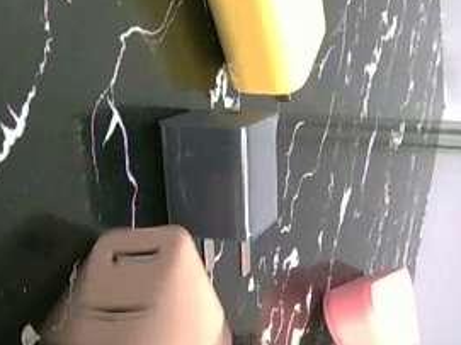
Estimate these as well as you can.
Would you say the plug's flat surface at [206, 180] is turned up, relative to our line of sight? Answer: No.
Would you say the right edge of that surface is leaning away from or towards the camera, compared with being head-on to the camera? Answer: Towards.
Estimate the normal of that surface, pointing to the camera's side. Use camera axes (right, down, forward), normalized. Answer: [-0.38, 0.22, -0.90]
